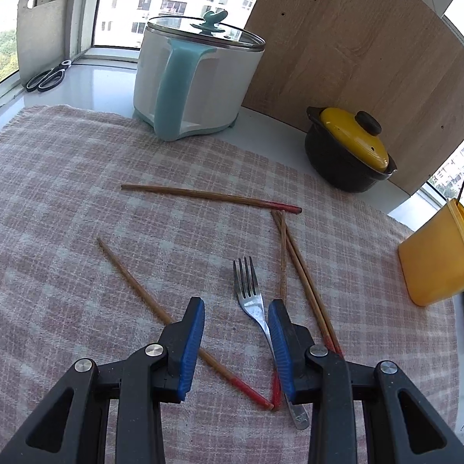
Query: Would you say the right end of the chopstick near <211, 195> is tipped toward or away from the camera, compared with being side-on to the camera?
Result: Away from the camera.
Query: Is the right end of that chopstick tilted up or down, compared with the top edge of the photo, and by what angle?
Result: 8 degrees down.
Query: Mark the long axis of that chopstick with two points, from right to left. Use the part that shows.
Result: <301, 210> and <120, 185>
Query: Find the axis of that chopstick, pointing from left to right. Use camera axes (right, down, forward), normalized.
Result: [0.95, 0.10, 0.29]
